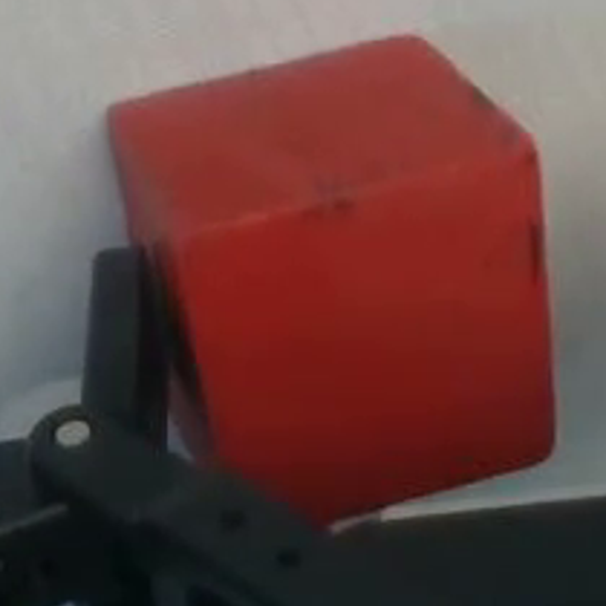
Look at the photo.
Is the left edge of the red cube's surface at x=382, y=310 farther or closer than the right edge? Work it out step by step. Normal (right, down, forward): x=0.28, y=0.43, z=-0.86
Result: closer
